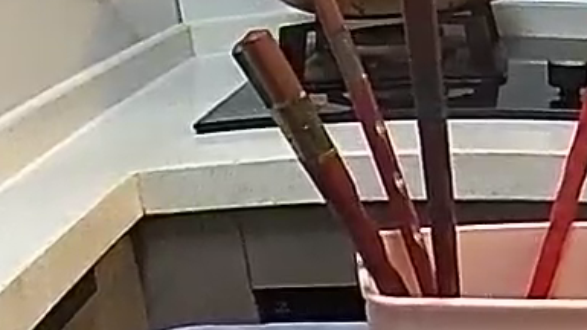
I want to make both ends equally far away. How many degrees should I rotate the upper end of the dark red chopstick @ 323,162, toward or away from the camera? turn it 17° away from the camera
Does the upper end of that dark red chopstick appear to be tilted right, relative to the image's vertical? nope
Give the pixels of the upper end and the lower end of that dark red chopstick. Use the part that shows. 247,32 and 394,295
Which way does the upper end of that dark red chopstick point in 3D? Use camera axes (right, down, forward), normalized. x=-0.46, y=-0.84, z=-0.28
